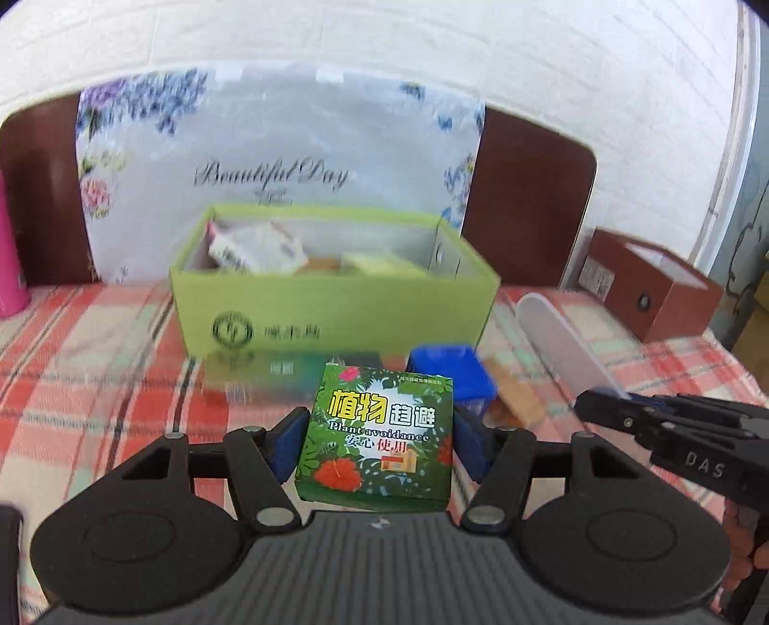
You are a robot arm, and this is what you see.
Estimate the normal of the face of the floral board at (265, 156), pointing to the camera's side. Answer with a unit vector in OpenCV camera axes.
(0.24, 0.54, -0.81)

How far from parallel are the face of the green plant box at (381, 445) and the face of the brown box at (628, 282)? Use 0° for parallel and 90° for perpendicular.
82°

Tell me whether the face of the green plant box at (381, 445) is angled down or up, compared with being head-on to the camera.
up

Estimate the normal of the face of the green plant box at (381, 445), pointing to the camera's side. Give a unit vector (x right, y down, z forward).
(0.06, -0.70, -0.71)

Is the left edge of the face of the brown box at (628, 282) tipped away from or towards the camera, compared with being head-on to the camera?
away from the camera

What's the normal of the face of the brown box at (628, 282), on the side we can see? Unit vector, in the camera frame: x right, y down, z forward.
(-0.95, 0.03, -0.31)

